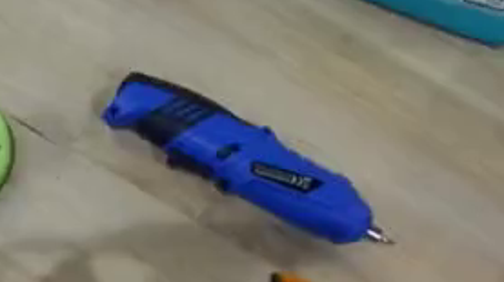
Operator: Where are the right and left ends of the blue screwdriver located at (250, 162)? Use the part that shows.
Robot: (390, 244) and (118, 86)
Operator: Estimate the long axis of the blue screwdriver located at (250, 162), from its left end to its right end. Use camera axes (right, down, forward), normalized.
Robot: [0.85, 0.51, 0.09]
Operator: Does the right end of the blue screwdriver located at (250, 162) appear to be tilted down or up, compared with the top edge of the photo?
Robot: Down.
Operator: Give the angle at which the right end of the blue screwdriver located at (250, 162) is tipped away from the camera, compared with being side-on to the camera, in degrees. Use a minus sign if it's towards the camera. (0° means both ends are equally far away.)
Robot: 6
